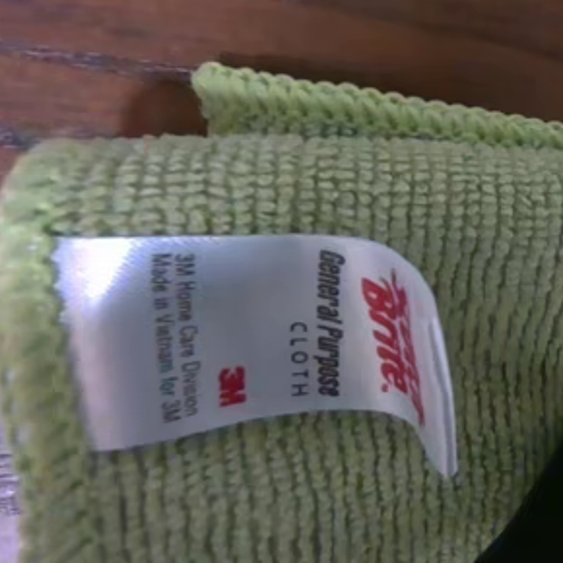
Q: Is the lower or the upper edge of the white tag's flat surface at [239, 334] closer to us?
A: the upper edge
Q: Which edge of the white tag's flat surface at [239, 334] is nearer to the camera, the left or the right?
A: the right edge
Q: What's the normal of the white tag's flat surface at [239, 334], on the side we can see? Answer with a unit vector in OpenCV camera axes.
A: x=-0.12, y=0.30, z=-0.95
